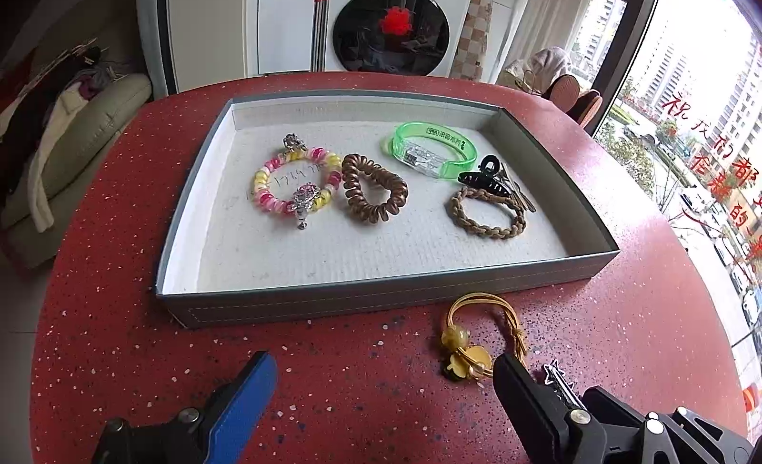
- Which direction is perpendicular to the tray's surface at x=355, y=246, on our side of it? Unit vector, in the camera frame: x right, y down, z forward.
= [0.14, -0.65, -0.74]
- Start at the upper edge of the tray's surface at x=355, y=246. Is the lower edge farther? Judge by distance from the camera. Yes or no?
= no
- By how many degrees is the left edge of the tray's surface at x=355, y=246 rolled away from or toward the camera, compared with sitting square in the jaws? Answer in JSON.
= {"direction": "toward", "degrees": 7}
